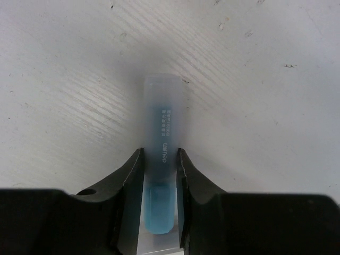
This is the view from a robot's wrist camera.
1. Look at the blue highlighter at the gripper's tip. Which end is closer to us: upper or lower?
Upper.
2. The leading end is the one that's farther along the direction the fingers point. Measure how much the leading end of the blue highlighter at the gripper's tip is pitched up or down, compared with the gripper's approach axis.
Up by 54 degrees.
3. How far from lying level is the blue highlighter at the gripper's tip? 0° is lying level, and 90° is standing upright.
5 degrees.
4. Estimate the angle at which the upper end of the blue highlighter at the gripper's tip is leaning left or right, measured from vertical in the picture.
Right by 2 degrees.
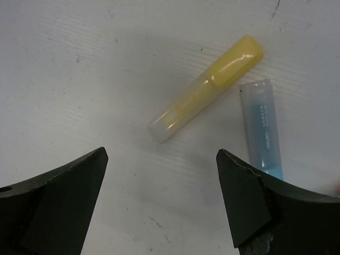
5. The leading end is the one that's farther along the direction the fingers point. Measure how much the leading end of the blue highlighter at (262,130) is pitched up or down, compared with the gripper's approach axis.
Up by 42 degrees.
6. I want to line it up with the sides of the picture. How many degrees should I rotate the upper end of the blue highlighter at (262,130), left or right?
Turn it right by 9 degrees.
